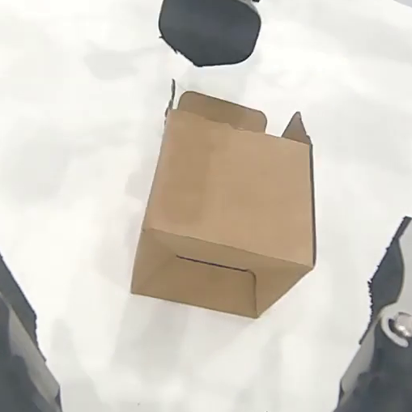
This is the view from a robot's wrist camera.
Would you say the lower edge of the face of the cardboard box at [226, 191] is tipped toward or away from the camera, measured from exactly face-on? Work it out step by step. Normal (right, down, forward): (0.23, -0.50, -0.83)
Result: Toward the camera.
